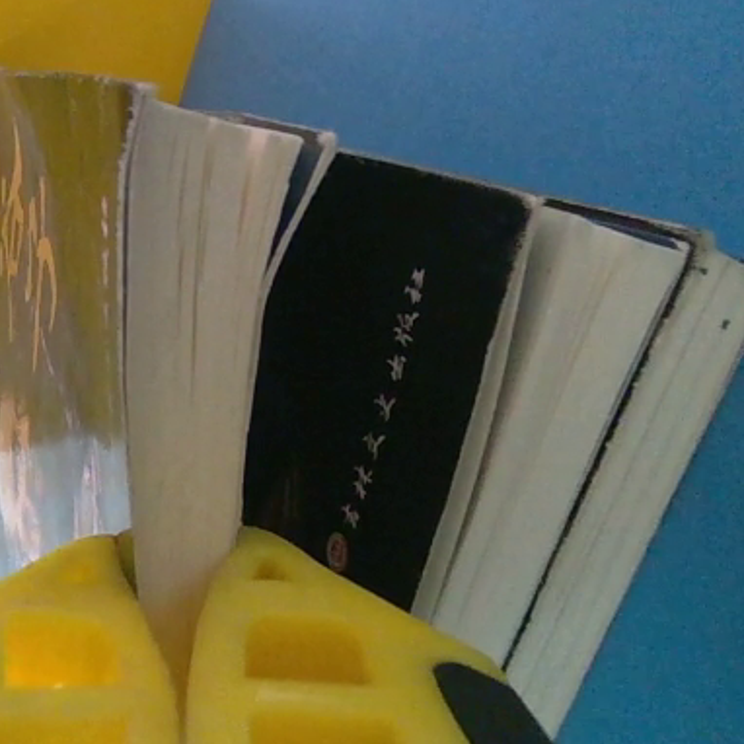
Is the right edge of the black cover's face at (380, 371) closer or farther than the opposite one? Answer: closer
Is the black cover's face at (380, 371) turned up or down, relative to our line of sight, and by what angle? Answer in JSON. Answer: {"direction": "none", "degrees": 0}
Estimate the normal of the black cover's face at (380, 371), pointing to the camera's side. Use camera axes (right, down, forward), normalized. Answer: x=-0.76, y=0.00, z=-0.66
